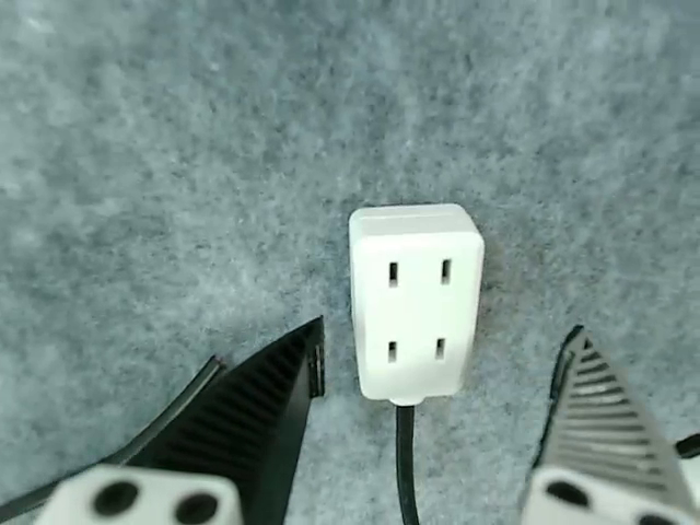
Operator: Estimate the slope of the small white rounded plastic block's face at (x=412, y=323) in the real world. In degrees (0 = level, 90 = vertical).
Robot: 2 degrees
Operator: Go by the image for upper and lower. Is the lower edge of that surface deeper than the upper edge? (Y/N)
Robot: Y
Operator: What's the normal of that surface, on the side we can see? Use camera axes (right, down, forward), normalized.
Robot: (0.06, 0.49, -0.87)
